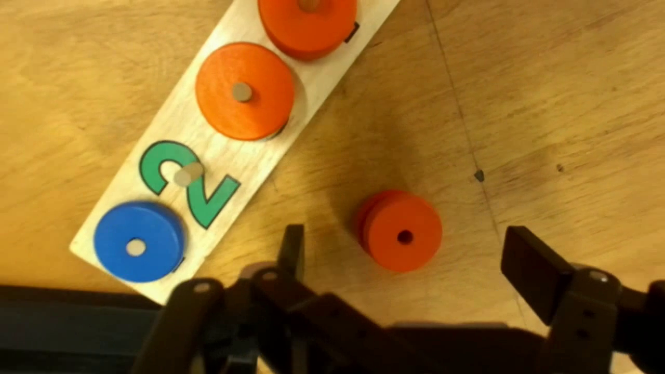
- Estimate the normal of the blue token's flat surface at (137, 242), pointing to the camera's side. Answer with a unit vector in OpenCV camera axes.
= [0.06, 0.20, -0.98]
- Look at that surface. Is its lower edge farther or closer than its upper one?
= Farther
